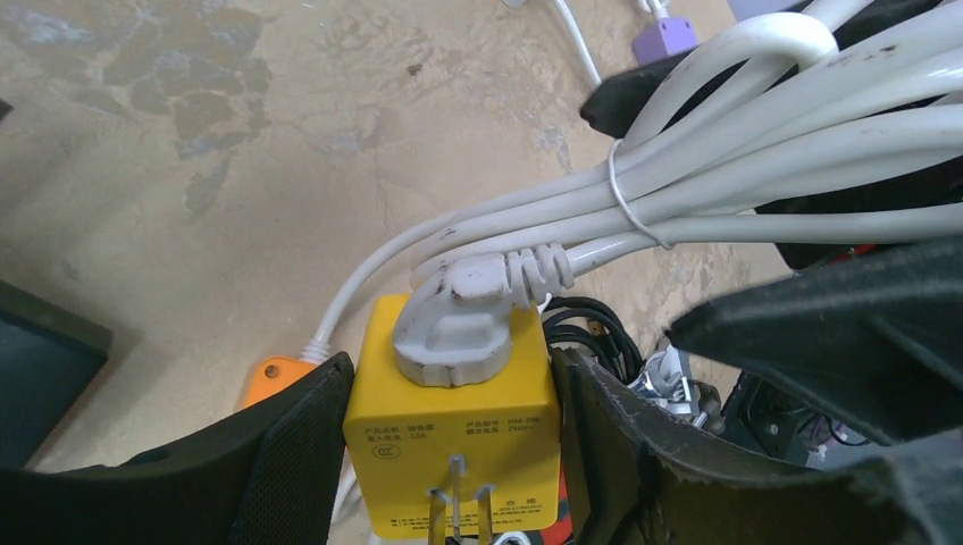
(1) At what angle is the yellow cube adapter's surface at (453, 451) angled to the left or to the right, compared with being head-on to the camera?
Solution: 3 deg right
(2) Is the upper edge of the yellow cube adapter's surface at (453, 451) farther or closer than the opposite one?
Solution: closer
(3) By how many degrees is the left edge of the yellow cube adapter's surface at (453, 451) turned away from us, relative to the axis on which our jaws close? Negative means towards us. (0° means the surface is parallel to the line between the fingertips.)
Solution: -4
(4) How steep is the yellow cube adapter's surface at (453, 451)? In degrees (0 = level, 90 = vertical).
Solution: 45 deg
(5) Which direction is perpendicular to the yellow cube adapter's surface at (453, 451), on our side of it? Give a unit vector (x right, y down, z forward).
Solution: [0.07, 0.47, -0.88]
